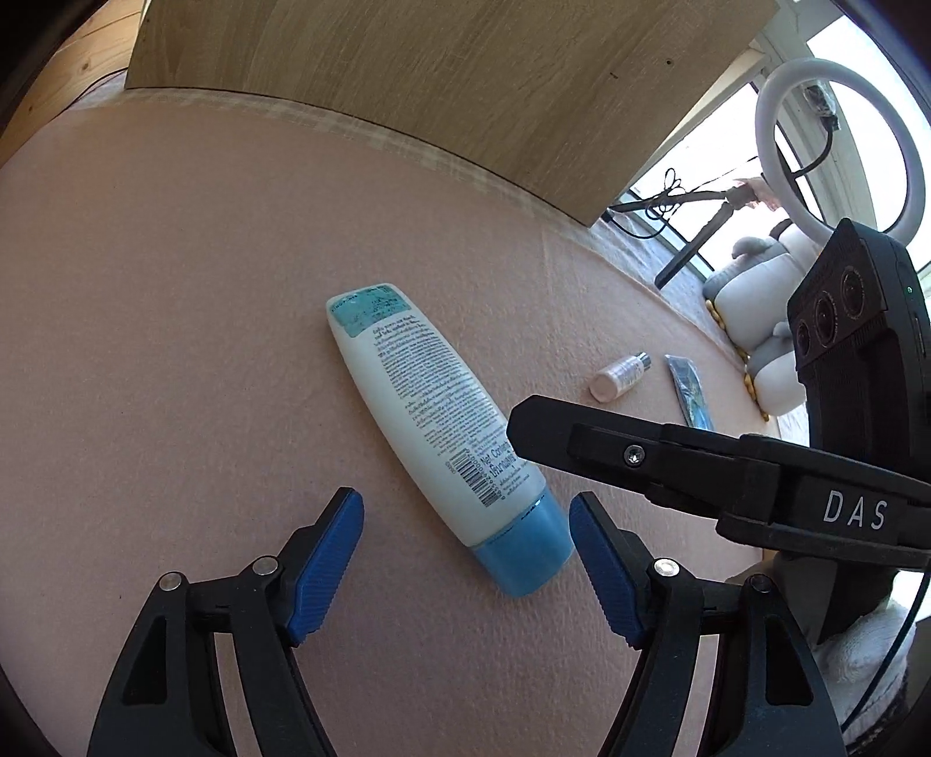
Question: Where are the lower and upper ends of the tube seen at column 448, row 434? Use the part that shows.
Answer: column 550, row 580 and column 351, row 284

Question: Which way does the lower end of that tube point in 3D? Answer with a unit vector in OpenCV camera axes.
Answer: x=0.56, y=0.81, z=-0.19

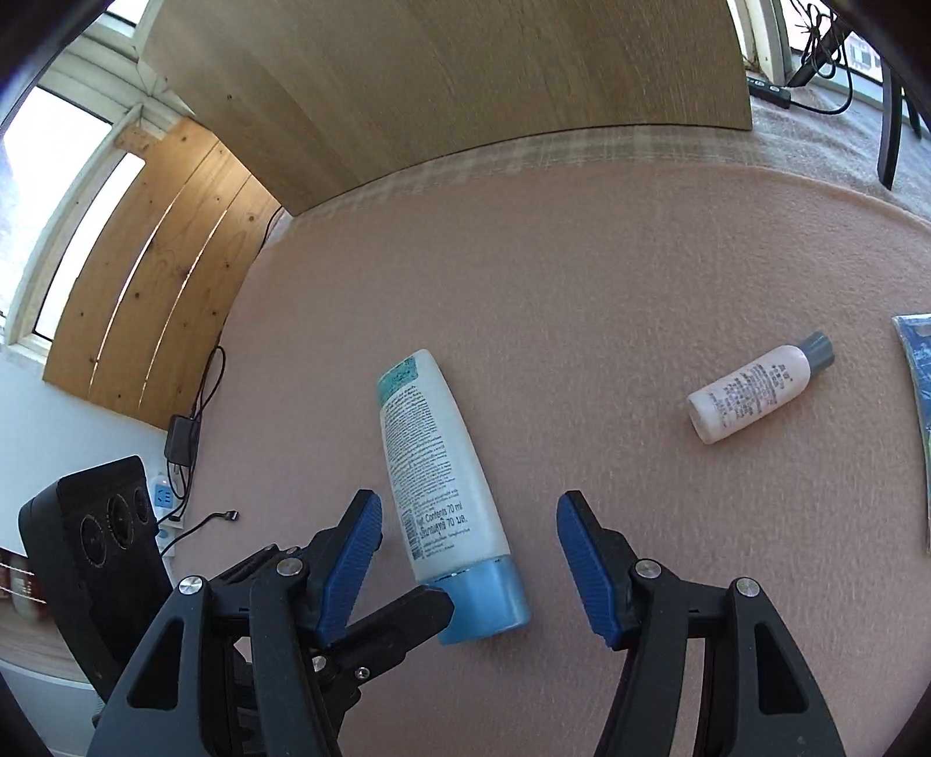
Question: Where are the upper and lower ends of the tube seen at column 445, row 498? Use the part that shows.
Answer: column 398, row 356 and column 497, row 636

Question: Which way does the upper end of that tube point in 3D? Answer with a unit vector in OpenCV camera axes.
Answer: x=-0.33, y=-0.74, z=0.58

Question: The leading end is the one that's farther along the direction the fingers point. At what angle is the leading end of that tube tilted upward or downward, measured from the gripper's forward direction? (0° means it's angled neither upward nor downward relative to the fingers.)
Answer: upward by 41°

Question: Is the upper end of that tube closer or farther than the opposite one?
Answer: farther

